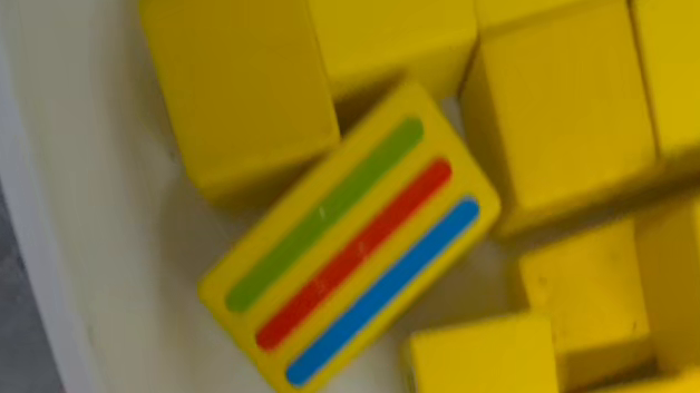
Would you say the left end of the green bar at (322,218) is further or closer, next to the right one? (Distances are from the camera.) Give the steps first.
Ends: left (229,308); right (421,121)
Axis, right to left (right, down, forward): (-0.76, 0.62, -0.18)
Result: closer
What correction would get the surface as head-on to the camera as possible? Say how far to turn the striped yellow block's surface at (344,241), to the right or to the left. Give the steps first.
Normal (right, down, forward): (0.04, -0.21, -0.98)
Result: turn it 2° to the left
